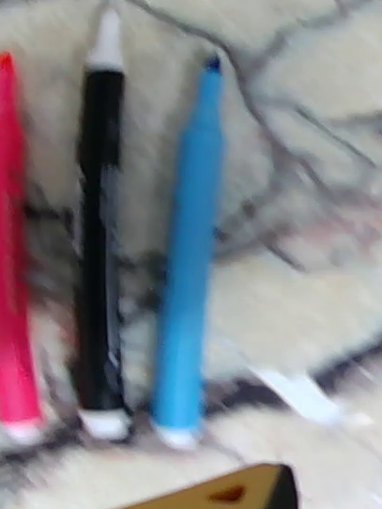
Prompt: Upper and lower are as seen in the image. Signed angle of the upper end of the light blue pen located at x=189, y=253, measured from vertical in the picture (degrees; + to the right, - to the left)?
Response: 6

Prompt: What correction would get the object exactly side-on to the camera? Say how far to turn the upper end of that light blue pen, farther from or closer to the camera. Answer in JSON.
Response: {"turn": "closer", "degrees": 4}

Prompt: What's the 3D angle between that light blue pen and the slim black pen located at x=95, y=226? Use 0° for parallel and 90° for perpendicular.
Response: 7 degrees

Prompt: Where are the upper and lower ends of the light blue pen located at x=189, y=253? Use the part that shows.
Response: x=218, y=57 and x=176, y=448

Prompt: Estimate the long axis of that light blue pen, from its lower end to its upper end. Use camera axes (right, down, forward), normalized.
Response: [0.12, -0.99, 0.07]

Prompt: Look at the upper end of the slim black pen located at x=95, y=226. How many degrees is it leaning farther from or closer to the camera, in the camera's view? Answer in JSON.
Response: {"direction": "farther", "degrees": 5}

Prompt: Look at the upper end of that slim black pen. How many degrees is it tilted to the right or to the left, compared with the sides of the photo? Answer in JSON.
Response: {"direction": "right", "degrees": 1}

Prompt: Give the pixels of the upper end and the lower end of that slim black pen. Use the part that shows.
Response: x=114, y=11 and x=103, y=439

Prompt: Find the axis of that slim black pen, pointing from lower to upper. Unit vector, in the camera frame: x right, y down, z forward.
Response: [0.01, -1.00, 0.04]

